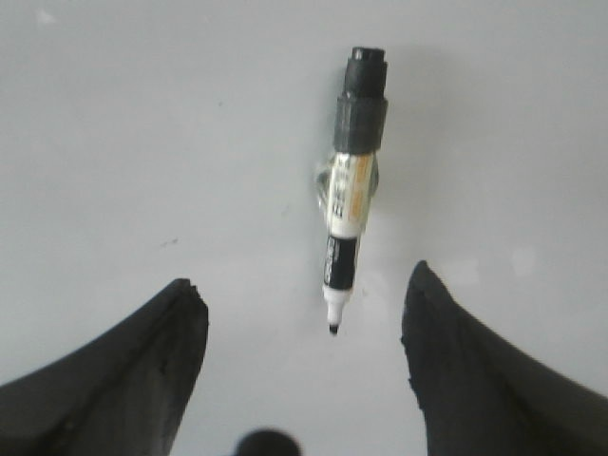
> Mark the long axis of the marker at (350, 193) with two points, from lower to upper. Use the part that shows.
(331, 334) and (369, 48)
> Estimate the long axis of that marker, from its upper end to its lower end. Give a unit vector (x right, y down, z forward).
x=-0.08, y=0.90, z=0.43
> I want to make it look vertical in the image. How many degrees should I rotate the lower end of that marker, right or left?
turn it 7 degrees right
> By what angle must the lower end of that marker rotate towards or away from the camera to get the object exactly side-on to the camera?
turn it 23 degrees towards the camera
